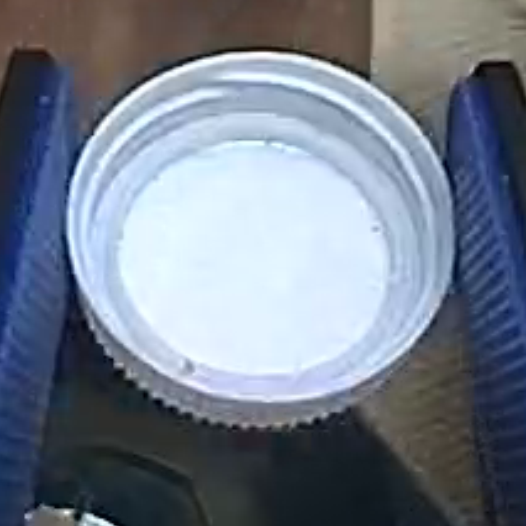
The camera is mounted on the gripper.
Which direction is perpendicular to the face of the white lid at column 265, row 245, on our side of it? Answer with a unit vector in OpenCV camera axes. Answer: [0.10, -0.23, -0.97]
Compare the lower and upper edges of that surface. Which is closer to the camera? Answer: lower
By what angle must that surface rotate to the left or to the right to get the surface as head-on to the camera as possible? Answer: turn it 6 deg left
